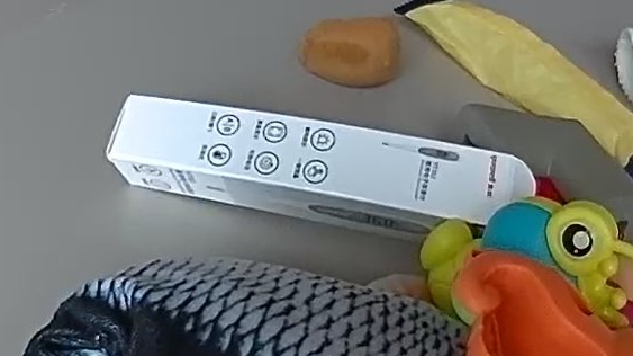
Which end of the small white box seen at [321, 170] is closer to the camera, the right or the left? right
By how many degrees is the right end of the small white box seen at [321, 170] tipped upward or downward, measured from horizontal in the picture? down by 8 deg
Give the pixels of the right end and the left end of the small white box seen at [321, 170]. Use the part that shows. [532, 204] and [108, 142]
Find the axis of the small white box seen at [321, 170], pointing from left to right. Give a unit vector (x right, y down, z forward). x=0.98, y=0.14, z=-0.16
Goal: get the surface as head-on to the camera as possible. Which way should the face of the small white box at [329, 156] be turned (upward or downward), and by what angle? turn it down by 32 deg
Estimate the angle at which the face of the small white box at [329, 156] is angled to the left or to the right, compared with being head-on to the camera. left by 2 deg
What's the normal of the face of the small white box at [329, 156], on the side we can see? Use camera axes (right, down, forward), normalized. x=-0.05, y=-0.50, z=-0.87
